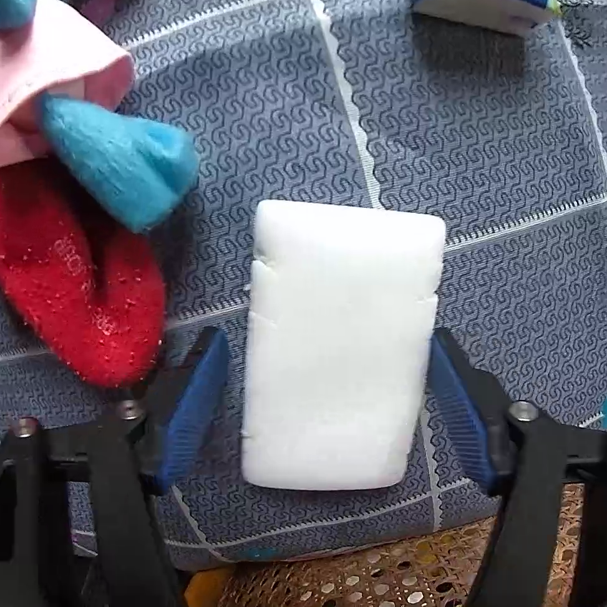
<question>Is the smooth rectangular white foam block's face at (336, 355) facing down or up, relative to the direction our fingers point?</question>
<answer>Up</answer>
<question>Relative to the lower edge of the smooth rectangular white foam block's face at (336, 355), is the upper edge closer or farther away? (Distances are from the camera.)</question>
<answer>Closer</answer>
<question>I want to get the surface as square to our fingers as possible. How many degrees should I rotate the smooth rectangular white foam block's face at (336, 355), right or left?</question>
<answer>Turn it left by 4 deg</answer>
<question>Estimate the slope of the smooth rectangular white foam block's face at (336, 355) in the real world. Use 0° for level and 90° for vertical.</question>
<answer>2 deg</answer>
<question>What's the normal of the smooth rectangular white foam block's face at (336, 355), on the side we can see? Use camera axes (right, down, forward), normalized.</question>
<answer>(0.01, 0.20, -0.98)</answer>
